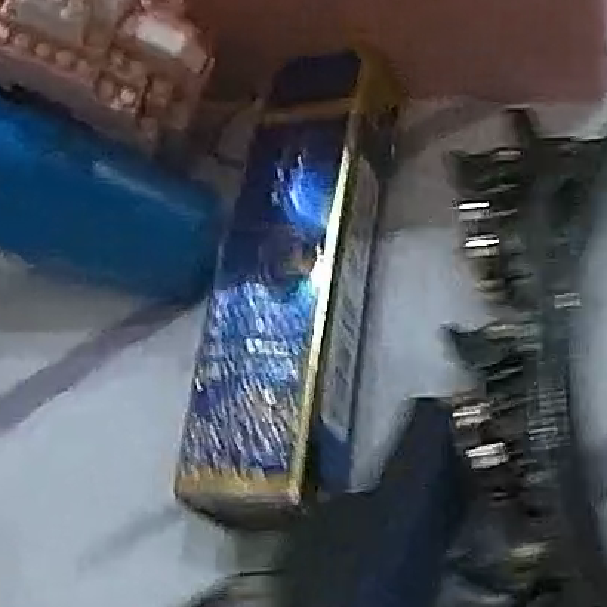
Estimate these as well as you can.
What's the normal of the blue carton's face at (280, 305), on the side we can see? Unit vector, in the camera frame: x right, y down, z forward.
[-0.32, -0.50, -0.81]

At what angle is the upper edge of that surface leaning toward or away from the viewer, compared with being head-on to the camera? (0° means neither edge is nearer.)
away by 32 deg

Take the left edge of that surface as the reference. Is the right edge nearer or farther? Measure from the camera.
nearer

